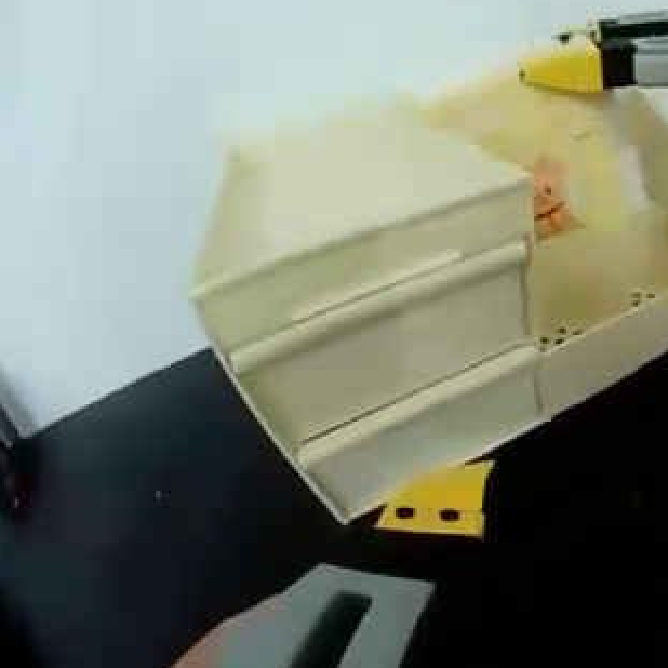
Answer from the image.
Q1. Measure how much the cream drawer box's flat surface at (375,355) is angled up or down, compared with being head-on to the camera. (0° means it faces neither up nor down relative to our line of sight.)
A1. 39 deg down

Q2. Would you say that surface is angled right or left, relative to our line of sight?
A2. Right

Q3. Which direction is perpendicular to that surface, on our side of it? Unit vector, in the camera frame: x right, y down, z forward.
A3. (0.21, 0.58, -0.79)

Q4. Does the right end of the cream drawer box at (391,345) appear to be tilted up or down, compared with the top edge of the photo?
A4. Up

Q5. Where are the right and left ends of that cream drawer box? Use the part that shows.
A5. (540,280) and (247,409)

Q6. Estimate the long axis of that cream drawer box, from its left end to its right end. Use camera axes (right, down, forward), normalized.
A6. (0.92, -0.38, -0.03)

